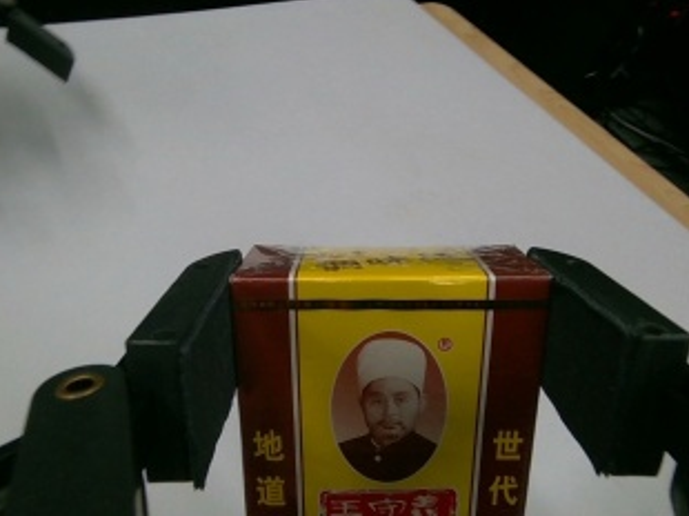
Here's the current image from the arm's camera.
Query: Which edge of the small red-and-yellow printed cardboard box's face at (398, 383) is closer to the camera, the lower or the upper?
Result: upper
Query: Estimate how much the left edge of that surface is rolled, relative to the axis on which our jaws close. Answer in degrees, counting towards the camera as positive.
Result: 0
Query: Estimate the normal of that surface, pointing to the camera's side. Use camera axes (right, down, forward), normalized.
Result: [0.01, 0.30, -0.95]
